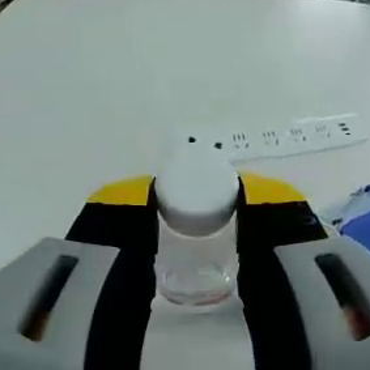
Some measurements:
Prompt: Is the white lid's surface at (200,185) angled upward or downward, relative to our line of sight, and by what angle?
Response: Up by 30 deg

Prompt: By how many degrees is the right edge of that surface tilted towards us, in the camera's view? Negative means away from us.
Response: 0

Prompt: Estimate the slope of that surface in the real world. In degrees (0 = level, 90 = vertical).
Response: 6 deg

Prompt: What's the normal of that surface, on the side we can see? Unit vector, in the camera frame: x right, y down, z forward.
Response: [-0.05, -0.50, -0.86]

